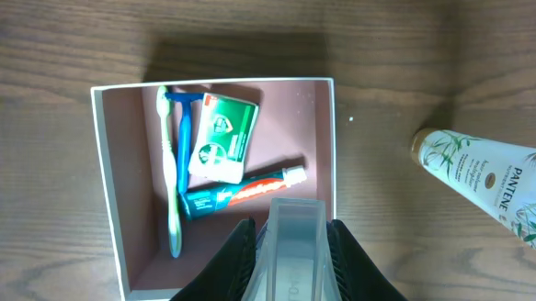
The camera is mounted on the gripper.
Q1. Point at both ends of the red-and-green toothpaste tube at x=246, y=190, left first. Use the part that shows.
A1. x=183, y=209 and x=304, y=171

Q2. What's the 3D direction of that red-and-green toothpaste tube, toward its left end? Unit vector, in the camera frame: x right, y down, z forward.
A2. (-0.95, 0.29, 0.09)

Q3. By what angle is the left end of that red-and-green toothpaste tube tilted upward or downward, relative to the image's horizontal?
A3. down by 17°

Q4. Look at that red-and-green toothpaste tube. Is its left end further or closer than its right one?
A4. further

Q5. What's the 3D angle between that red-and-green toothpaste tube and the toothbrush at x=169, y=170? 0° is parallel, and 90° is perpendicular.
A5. 74°

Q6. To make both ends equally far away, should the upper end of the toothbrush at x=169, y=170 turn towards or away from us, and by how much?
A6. turn it away from us by 18°

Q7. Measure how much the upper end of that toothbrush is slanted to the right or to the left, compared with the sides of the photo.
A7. left by 6°

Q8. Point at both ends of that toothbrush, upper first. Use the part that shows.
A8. x=161, y=86 and x=178, y=257

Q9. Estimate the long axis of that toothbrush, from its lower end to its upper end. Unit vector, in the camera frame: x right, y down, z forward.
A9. (-0.03, -0.97, -0.25)

